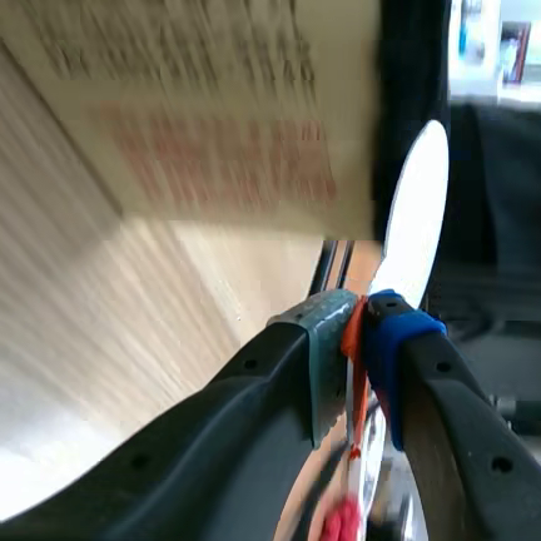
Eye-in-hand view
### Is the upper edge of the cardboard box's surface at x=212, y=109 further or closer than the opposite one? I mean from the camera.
Closer.

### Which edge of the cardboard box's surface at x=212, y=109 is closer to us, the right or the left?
The right edge.

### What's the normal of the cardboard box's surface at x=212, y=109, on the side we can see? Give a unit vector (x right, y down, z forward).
(-0.32, 0.78, -0.54)

